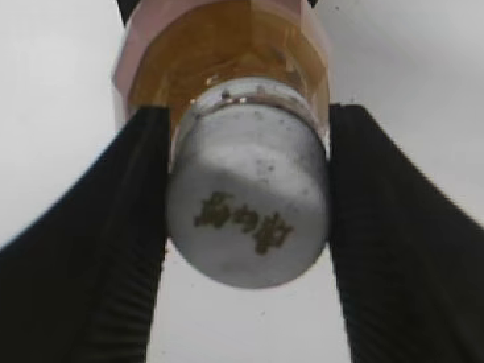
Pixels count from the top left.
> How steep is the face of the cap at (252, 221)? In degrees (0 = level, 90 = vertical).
15 degrees.
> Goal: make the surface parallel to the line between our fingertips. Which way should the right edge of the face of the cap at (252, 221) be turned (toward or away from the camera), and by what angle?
Turn it away from the camera by 7 degrees.
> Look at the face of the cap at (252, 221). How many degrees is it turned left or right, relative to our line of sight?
Left by 6 degrees.
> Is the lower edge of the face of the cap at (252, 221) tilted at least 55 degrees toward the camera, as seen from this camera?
Nope.
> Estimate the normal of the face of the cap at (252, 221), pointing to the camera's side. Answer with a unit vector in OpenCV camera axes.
x=-0.11, y=0.49, z=-0.86
